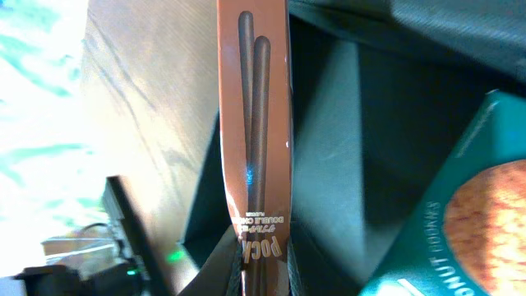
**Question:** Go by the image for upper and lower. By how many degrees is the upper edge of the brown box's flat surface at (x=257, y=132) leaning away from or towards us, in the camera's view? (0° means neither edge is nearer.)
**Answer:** Away from us by 5 degrees

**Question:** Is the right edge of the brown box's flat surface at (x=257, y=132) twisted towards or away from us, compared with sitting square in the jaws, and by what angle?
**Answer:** Towards us by 3 degrees

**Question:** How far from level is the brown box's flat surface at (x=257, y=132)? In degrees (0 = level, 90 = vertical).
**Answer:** 41 degrees

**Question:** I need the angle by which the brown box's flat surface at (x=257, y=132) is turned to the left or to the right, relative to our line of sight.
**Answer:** To the left by 4 degrees

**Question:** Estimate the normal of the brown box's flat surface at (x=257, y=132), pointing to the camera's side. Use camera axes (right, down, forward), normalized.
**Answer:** (-0.05, -0.04, -1.00)

